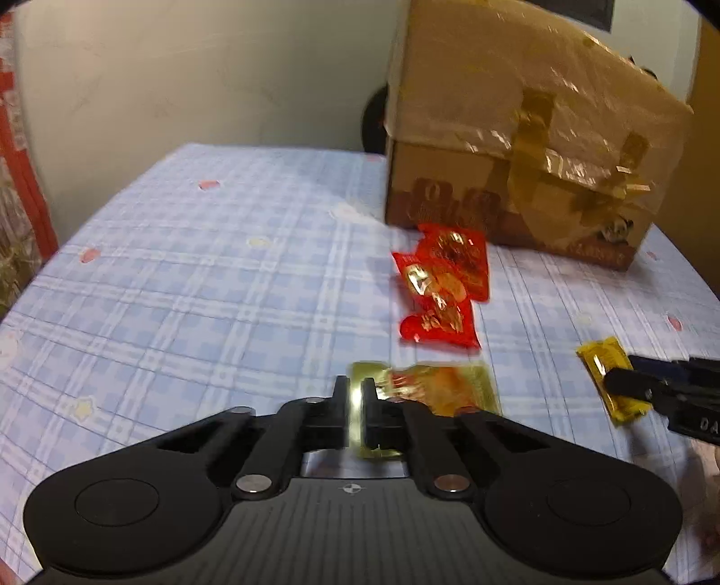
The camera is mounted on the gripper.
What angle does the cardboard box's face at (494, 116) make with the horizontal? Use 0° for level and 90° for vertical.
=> 90°
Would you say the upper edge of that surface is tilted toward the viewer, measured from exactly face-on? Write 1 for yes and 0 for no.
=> 1
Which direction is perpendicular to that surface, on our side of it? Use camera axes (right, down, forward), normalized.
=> [-0.12, 0.67, -0.73]
